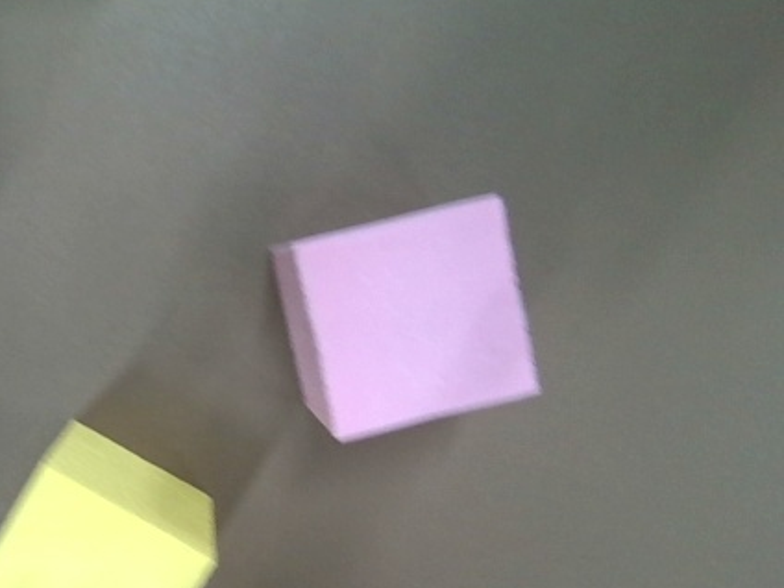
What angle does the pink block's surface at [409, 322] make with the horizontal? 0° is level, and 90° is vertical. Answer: 0 degrees.
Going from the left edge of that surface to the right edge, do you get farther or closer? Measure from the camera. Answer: Farther.
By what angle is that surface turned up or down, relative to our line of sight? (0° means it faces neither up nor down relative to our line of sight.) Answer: 5 degrees down.
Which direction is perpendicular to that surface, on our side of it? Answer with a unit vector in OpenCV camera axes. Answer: (0.26, 0.05, -0.96)
